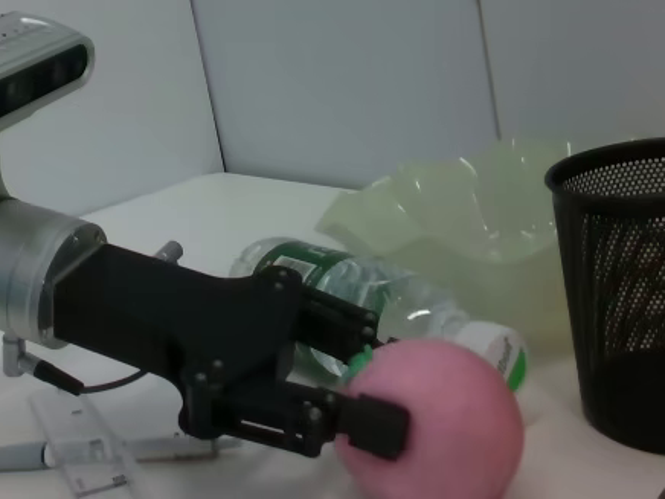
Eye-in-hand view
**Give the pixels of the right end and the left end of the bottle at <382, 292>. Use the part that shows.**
<531, 358> and <246, 232>

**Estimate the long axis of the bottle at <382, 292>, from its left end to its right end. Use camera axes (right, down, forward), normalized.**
x=0.67, y=0.27, z=-0.69

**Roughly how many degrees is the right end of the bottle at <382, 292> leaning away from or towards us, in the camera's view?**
towards by 41°

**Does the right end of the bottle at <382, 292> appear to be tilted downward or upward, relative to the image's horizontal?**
down

